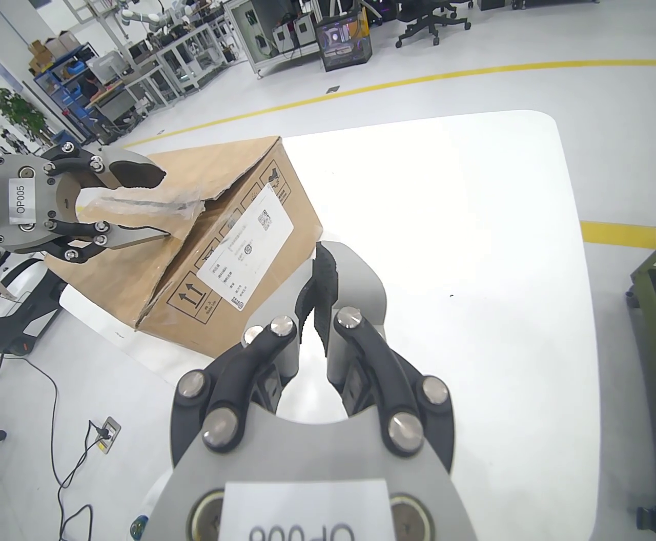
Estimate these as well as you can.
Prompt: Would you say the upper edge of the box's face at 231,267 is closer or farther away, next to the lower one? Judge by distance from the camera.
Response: Closer.

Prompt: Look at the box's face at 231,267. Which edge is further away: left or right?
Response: Right.

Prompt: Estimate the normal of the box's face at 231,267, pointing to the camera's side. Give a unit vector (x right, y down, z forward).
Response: x=0.85, y=0.20, z=-0.49

